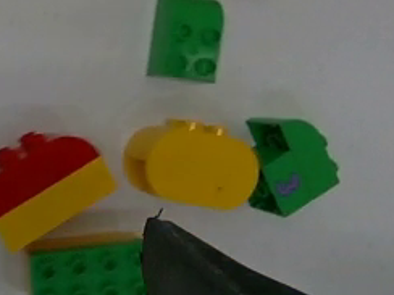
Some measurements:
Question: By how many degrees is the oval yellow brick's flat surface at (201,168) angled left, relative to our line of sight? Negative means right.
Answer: -29

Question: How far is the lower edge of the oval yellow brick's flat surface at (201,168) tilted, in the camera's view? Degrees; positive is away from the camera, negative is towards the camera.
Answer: 6

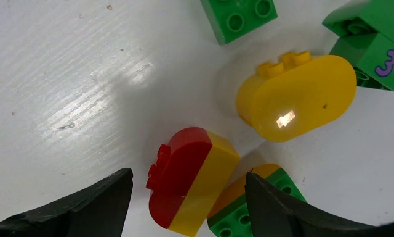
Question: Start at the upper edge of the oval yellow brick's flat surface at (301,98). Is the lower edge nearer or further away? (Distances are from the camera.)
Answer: further away

